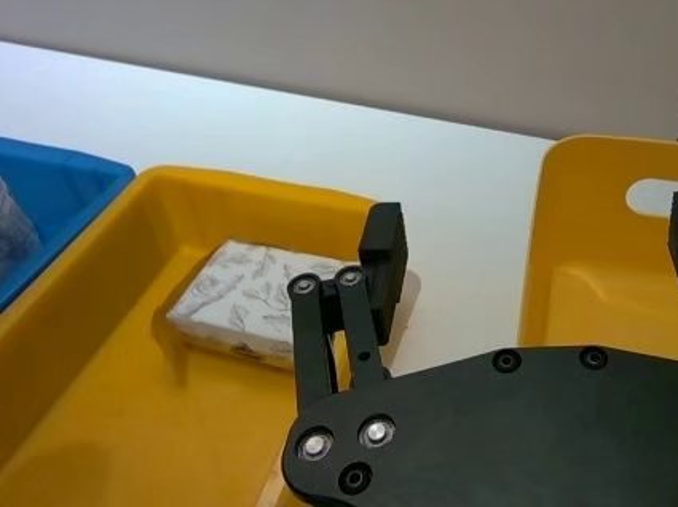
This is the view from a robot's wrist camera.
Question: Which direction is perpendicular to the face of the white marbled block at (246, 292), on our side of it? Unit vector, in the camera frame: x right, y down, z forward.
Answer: [-0.10, -0.66, -0.75]

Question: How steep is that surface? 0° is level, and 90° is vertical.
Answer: 1°.

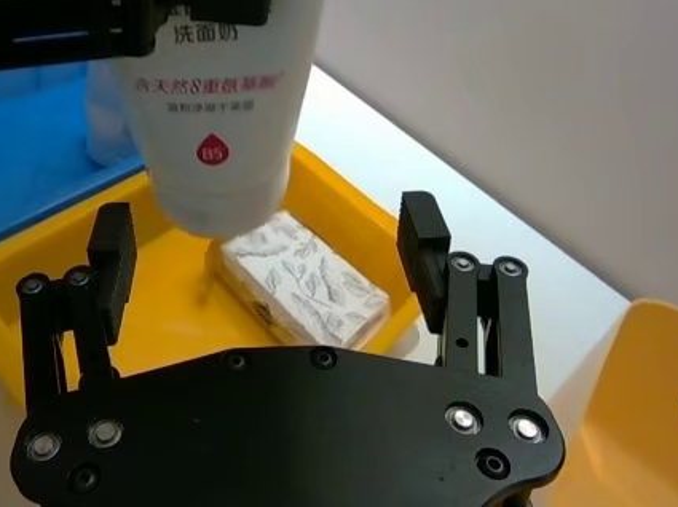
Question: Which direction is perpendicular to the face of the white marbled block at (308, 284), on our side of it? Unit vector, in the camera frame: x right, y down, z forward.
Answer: [0.31, -0.60, -0.74]

